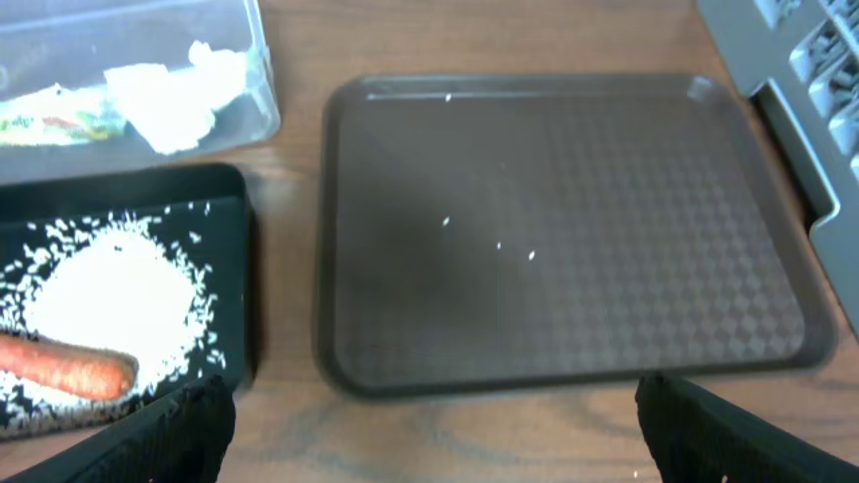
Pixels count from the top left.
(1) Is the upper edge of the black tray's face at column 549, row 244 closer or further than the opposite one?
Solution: Further
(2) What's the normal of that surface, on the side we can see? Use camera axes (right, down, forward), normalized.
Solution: x=0.04, y=-0.41, z=-0.91
